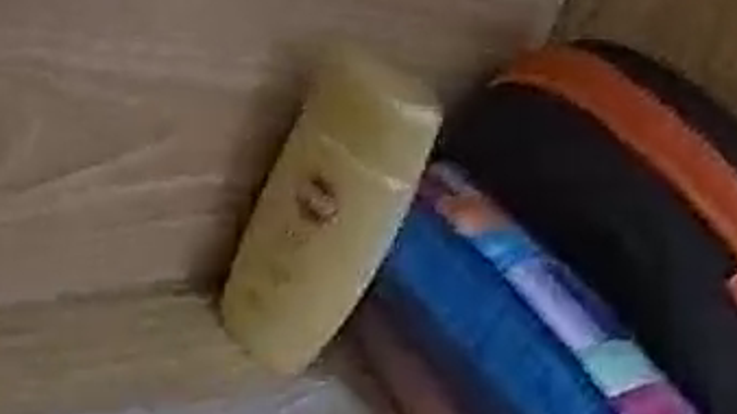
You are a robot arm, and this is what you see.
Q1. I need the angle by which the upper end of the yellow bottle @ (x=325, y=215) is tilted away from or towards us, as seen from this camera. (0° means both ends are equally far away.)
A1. 22° towards us

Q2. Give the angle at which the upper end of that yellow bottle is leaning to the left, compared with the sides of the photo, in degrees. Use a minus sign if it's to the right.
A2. -25

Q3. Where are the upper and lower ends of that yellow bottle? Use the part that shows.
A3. (x=392, y=65) and (x=252, y=364)

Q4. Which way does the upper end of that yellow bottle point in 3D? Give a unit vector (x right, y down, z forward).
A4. x=0.43, y=-0.83, z=-0.36

